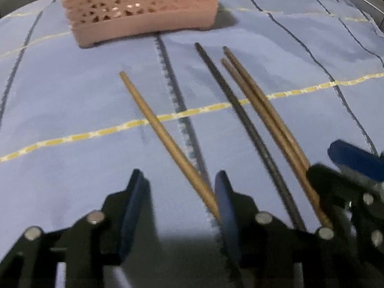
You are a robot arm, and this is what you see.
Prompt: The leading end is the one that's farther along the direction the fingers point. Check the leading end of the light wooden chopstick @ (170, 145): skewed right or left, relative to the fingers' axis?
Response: Left

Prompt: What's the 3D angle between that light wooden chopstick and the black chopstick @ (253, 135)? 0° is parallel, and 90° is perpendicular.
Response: 13°

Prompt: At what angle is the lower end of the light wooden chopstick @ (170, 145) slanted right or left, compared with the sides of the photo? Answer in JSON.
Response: {"direction": "right", "degrees": 35}

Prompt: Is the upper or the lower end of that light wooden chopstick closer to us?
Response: Lower

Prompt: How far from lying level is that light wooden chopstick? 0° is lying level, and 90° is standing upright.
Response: 1°

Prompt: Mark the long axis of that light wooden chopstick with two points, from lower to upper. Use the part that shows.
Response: (222, 217) and (119, 72)

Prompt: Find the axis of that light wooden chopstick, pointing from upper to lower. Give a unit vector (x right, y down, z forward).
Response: x=0.57, y=0.75, z=-0.34

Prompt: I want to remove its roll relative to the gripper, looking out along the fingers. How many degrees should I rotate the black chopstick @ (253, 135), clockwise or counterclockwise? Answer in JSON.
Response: {"turn": "clockwise", "degrees": 28}

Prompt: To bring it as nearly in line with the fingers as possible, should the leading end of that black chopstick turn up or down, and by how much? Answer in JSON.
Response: {"turn": "down", "degrees": 43}

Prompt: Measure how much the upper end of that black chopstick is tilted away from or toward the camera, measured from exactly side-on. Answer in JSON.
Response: {"direction": "away", "degrees": 24}

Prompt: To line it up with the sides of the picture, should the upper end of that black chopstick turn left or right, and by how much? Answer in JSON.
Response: {"turn": "right", "degrees": 30}

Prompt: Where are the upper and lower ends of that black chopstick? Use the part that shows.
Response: (195, 43) and (302, 231)

